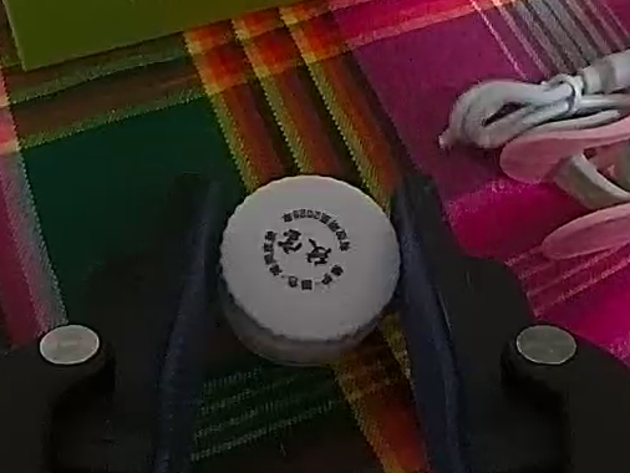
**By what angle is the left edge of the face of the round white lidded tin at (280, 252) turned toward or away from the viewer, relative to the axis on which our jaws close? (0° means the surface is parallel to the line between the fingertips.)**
toward by 5 degrees

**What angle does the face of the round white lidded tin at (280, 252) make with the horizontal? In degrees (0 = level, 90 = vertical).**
5 degrees

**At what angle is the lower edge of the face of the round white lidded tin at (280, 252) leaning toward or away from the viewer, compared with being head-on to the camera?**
toward by 17 degrees

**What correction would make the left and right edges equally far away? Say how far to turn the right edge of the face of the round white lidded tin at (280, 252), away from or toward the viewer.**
turn it toward the viewer by 4 degrees

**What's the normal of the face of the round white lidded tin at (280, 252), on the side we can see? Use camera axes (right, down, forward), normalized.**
x=0.11, y=-0.30, z=-0.95

